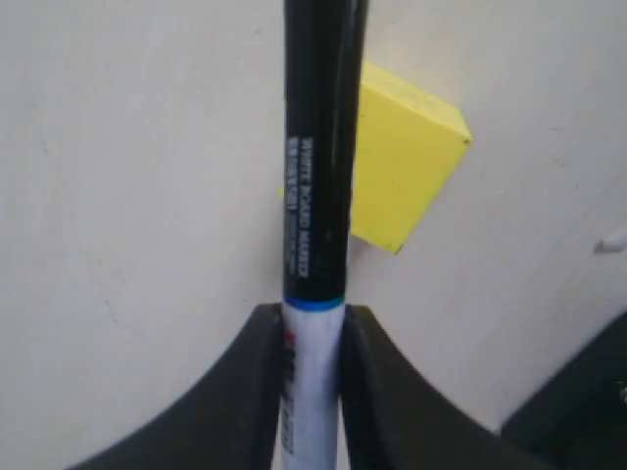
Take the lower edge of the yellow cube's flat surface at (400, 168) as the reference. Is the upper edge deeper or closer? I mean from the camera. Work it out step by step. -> Normal (right, down, forward): (-0.17, 0.40, -0.90)
Result: Closer.
